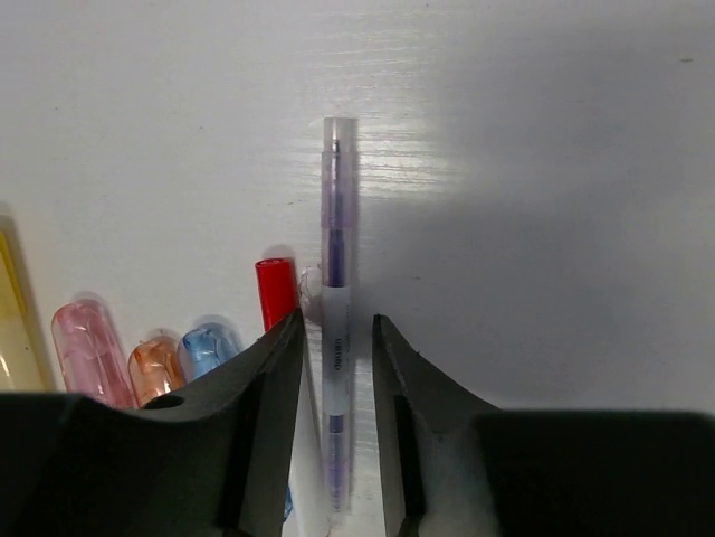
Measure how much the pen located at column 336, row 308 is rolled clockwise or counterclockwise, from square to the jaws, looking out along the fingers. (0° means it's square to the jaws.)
clockwise by 1 degree
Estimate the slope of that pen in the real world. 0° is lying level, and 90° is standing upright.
2 degrees
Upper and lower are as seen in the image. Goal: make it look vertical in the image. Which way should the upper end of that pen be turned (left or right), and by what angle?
turn it left by 1 degree
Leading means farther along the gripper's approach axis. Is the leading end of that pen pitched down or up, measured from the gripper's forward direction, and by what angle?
up by 55 degrees
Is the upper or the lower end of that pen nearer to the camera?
upper
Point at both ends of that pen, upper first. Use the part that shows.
column 339, row 118 and column 334, row 511
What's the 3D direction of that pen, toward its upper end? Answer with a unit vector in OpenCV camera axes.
(0.02, -0.97, -0.25)
